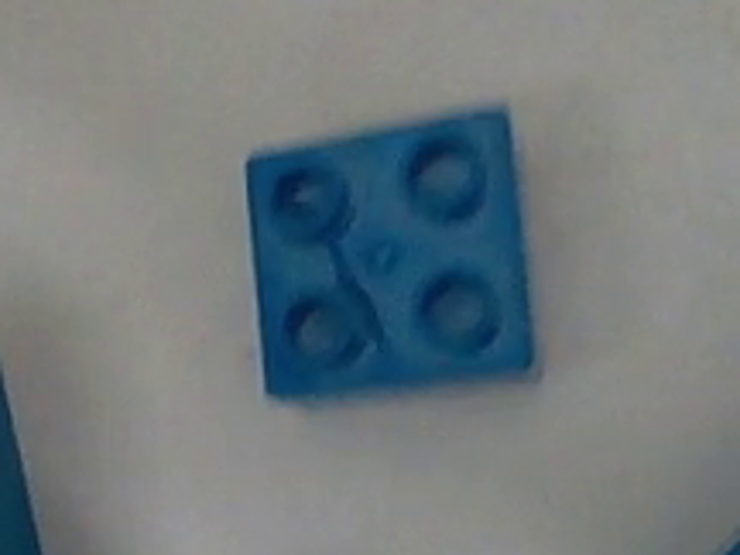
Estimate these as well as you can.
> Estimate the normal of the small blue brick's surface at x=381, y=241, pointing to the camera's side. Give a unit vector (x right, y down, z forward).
(-0.13, -0.14, -0.98)
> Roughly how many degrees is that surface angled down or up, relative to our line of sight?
Up by 10°
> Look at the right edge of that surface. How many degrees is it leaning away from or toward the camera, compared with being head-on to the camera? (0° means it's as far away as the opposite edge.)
Toward the camera by 7°
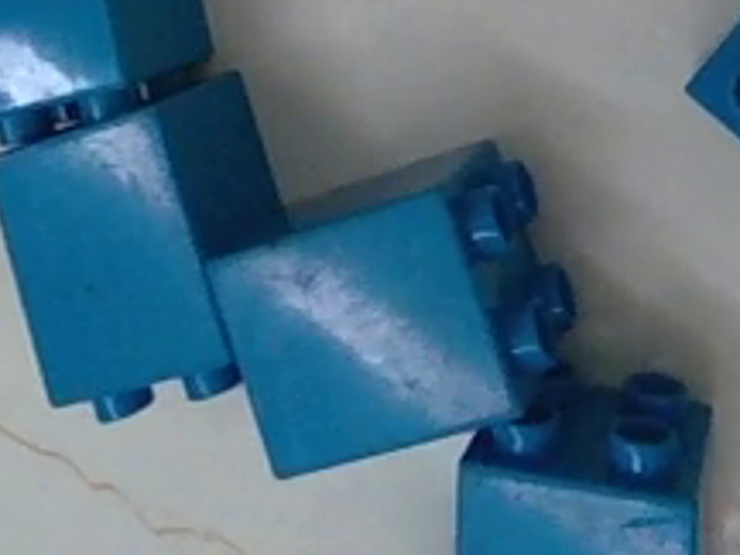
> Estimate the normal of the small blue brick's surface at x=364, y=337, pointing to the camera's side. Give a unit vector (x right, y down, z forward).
(-0.32, 0.29, -0.90)
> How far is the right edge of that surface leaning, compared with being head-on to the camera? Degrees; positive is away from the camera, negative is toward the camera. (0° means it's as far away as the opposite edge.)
-20
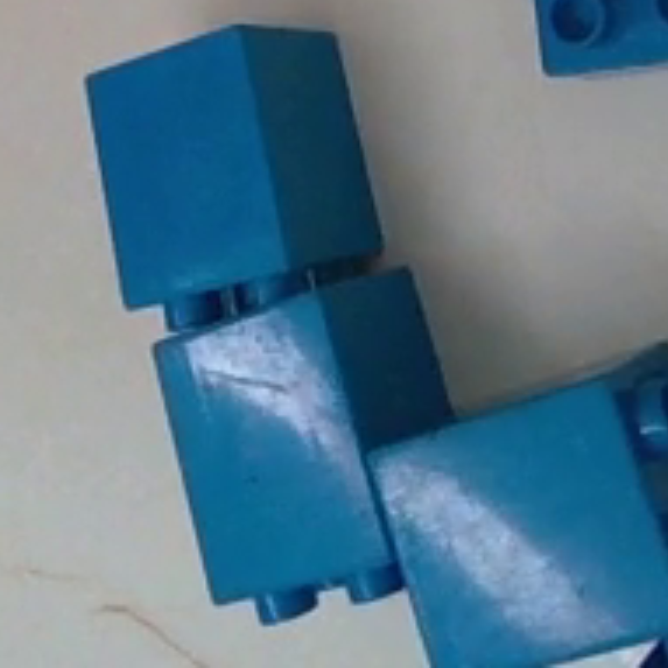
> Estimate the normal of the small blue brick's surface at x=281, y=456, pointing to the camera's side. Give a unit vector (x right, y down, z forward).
(-0.49, 0.14, -0.86)
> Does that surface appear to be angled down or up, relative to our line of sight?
Down
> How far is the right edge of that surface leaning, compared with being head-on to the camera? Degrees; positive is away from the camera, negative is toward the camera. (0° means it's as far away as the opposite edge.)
-32
